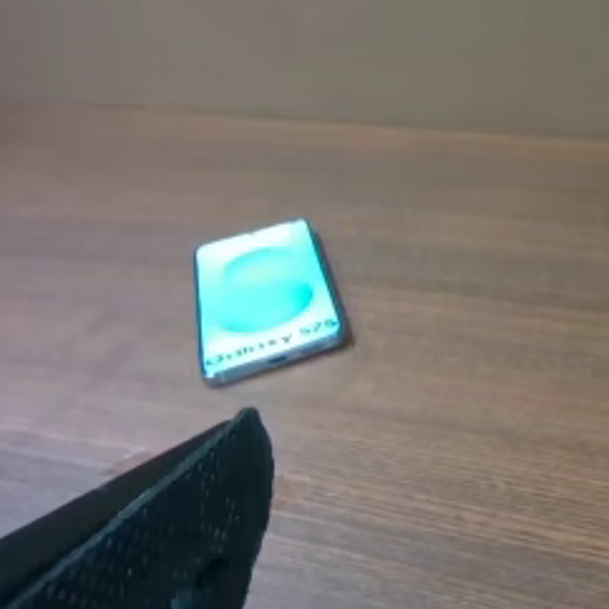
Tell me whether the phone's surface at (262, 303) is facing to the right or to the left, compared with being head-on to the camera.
Left
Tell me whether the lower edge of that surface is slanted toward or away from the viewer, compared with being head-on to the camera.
Toward
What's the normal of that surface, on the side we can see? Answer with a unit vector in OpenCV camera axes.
[-0.27, -0.82, -0.51]
